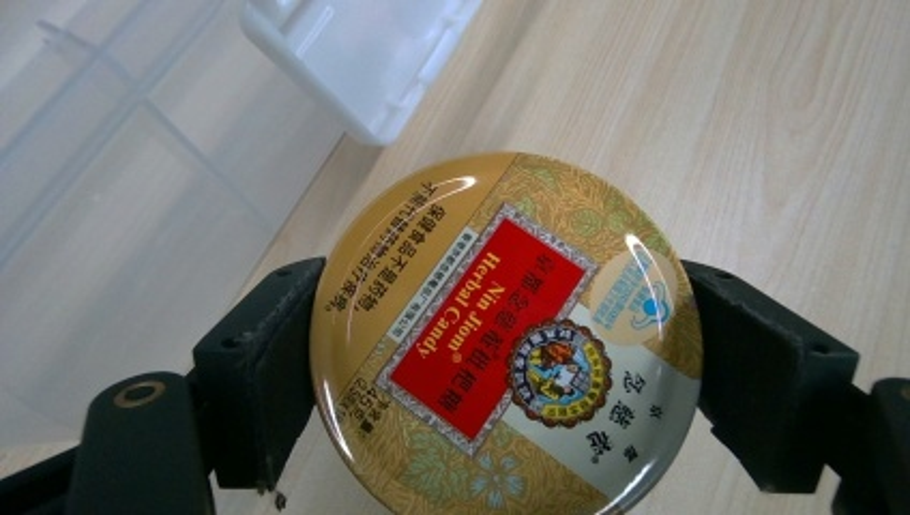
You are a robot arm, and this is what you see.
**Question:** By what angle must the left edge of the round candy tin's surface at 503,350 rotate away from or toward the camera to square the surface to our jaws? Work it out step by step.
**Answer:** Normal (right, down, forward): x=-0.01, y=-0.20, z=-0.98
Line between the fingertips: x=1.00, y=0.00, z=0.00
Result: 0 degrees.

